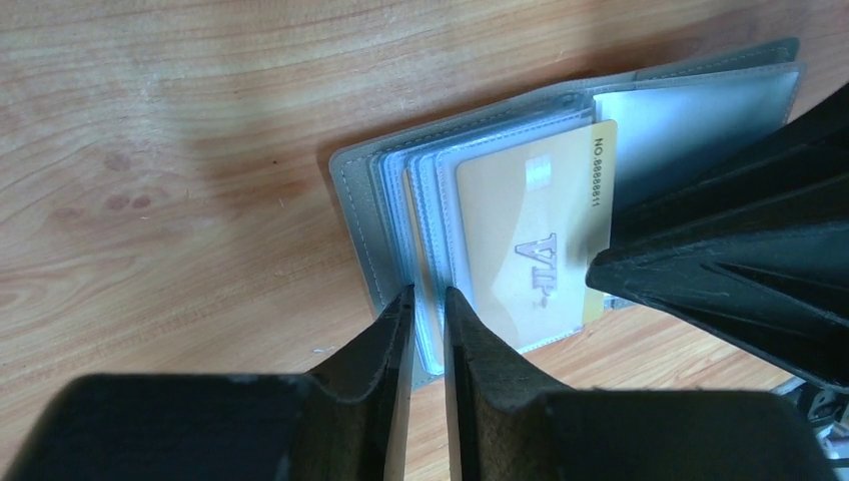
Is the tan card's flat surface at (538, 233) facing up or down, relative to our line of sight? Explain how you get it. Normal (right, down, forward): (0.27, 0.46, -0.85)
Result: Down
